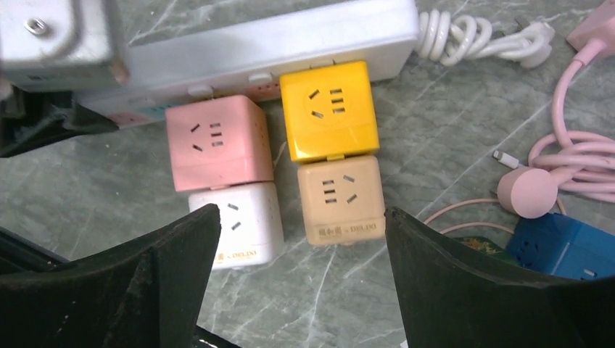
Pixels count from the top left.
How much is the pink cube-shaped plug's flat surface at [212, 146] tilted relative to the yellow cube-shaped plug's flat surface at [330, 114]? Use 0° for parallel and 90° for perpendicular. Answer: 2°
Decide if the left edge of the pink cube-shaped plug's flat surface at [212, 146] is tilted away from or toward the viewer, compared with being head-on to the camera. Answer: away from the viewer
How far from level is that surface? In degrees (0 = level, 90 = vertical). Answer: 4°
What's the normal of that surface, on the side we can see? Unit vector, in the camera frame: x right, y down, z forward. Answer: (-0.09, 0.00, -1.00)
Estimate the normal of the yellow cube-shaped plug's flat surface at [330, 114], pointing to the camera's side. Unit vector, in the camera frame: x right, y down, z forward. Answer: (-0.08, 0.04, -1.00)
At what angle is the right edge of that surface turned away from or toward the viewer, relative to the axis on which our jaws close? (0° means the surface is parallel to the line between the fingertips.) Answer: 3° toward the viewer
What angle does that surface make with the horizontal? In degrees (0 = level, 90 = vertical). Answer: 2°
